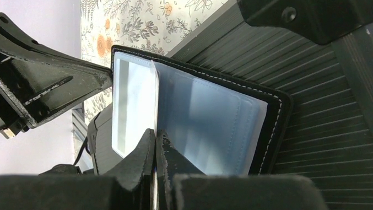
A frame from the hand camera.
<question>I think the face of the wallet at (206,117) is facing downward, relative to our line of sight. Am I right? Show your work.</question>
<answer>Normal (right, down, forward): (-0.73, 0.11, -0.68)
Result: Yes.</answer>
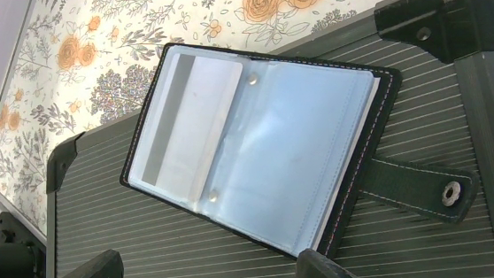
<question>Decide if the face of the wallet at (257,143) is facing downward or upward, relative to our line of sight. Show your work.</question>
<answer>Normal (right, down, forward): (-0.45, -0.23, -0.86)
Result: Upward.</answer>
